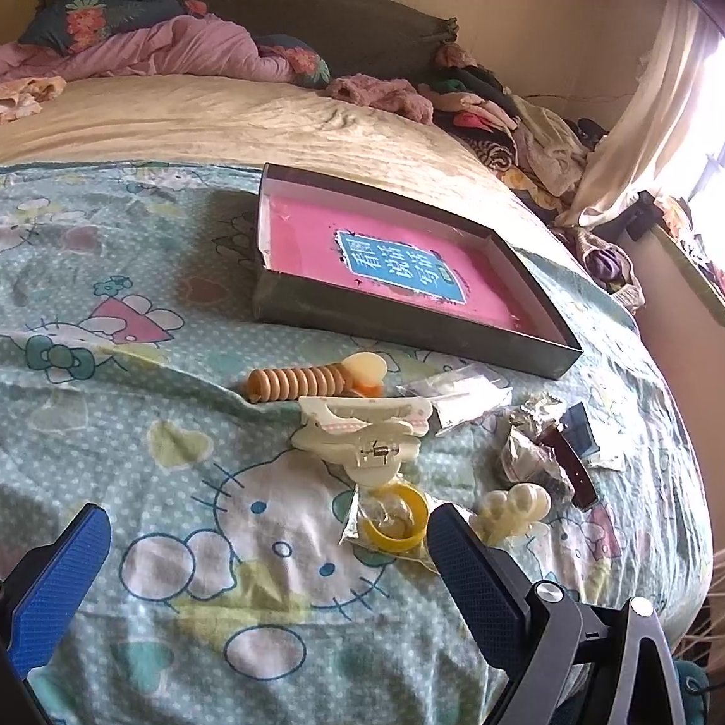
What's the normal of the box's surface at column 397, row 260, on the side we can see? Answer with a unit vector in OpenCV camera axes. (0.36, -0.67, -0.65)
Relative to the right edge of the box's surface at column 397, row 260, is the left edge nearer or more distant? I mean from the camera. nearer
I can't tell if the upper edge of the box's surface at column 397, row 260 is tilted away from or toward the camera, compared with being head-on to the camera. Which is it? away from the camera
